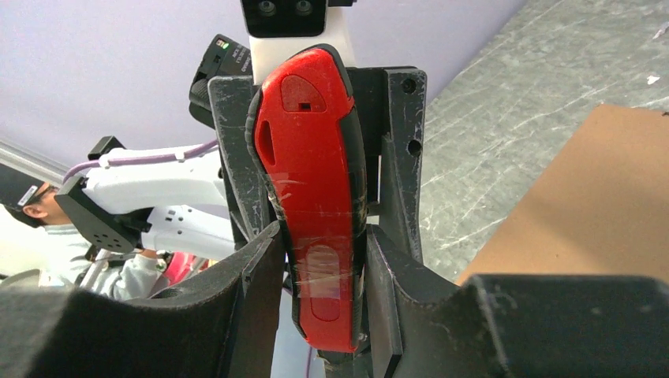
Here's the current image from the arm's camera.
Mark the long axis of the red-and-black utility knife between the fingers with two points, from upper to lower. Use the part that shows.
(295,47) and (338,353)
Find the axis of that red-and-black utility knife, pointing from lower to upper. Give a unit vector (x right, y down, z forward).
(-0.10, -0.87, -0.48)
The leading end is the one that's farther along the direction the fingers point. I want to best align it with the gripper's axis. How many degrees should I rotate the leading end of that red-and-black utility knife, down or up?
turn it 69 deg down
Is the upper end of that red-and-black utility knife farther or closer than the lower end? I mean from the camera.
closer
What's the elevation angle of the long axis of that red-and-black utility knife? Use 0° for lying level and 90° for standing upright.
46 deg
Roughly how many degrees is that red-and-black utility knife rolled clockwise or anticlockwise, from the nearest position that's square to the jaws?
5 deg anticlockwise
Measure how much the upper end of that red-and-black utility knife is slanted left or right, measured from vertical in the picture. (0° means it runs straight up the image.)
8 deg left
